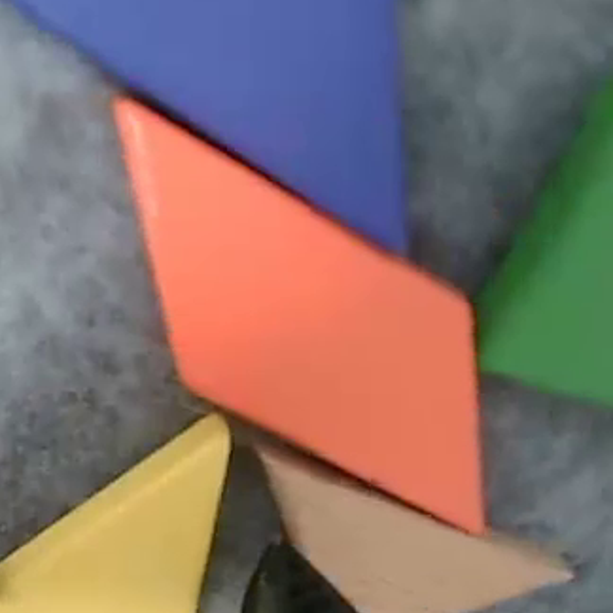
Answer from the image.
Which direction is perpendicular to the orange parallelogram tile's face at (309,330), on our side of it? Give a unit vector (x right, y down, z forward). x=0.29, y=0.29, z=-0.91
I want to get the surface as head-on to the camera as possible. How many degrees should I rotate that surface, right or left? turn it left by 18 degrees
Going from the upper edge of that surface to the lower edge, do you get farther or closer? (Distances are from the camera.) farther
